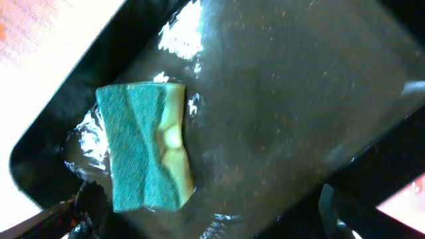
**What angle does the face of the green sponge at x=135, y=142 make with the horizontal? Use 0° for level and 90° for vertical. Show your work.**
Normal (right, down, forward): x=-0.03, y=0.19, z=-0.98
Up: x=-0.11, y=0.16, z=-0.98
Result: 5 degrees.

